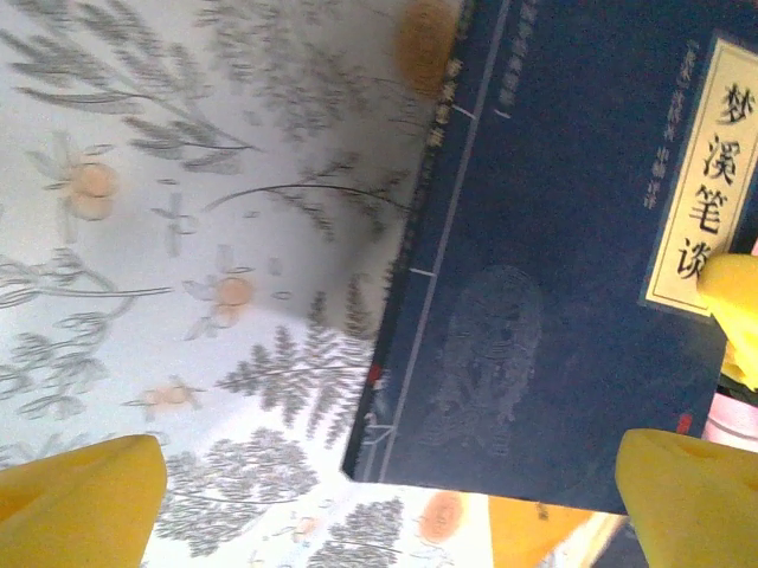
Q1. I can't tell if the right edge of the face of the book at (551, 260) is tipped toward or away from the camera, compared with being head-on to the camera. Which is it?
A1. Away.

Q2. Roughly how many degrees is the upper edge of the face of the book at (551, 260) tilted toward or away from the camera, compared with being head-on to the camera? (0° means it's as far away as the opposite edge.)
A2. Toward by 6°.

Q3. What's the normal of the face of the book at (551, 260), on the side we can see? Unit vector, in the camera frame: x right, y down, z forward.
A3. (0.26, 0.12, -0.96)

